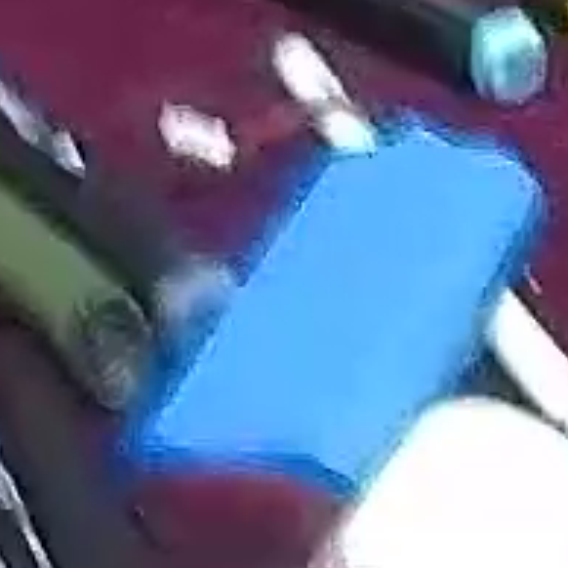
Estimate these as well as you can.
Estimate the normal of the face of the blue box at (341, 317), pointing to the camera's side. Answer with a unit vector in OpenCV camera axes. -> (-0.09, -0.81, -0.58)
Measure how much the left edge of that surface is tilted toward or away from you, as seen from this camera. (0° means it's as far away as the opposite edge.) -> 7 degrees away
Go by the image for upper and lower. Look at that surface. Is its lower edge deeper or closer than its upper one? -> Closer
